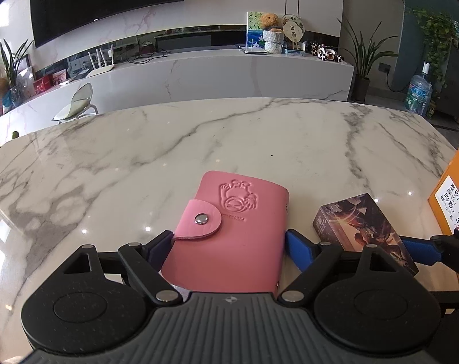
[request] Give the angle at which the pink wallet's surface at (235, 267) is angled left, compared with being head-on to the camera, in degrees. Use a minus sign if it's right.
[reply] -3
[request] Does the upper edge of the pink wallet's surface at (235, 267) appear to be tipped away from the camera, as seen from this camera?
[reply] yes
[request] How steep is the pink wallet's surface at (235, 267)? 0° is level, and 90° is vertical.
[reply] 4 degrees
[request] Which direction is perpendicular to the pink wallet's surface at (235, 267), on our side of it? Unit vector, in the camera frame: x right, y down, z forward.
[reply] x=0.03, y=-0.76, z=-0.65
